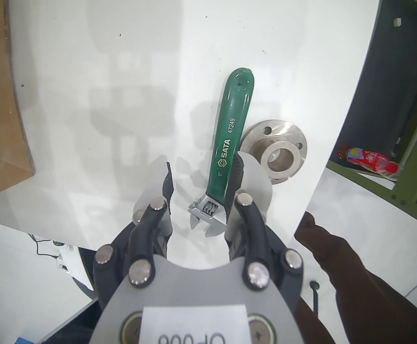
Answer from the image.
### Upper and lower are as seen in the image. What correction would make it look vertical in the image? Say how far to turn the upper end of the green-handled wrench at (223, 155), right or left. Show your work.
Ends: upper (244, 68); lower (203, 235)
Result: turn it left by 14 degrees

